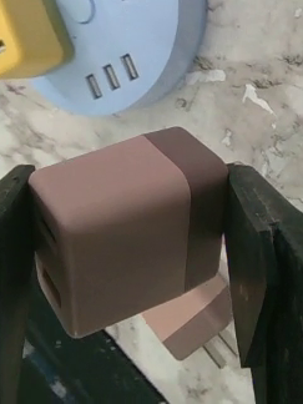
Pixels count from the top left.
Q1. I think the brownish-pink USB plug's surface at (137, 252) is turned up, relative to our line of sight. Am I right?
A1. No.

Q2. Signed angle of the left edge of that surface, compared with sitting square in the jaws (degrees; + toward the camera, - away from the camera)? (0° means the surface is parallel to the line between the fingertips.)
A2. 25

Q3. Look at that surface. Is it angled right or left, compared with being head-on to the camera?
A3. Right.

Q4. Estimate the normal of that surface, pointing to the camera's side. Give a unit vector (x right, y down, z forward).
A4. x=0.42, y=0.55, z=-0.72

